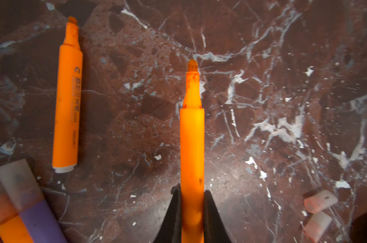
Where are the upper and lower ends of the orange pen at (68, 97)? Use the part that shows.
(73, 17) and (63, 172)
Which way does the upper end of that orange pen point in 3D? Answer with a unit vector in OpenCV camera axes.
x=0.06, y=-1.00, z=0.01
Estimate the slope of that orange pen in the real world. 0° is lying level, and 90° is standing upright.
0 degrees
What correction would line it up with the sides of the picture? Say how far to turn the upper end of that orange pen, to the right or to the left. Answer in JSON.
{"turn": "left", "degrees": 4}
